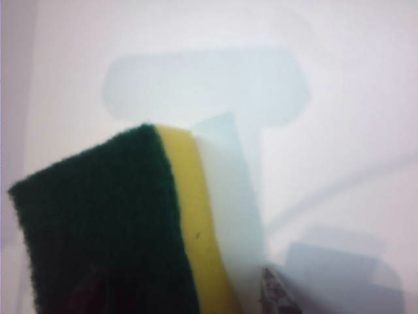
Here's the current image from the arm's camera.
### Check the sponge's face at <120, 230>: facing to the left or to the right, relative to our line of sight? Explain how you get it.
Normal (right, down, forward): (-0.42, 0.00, -0.91)
Result: Left

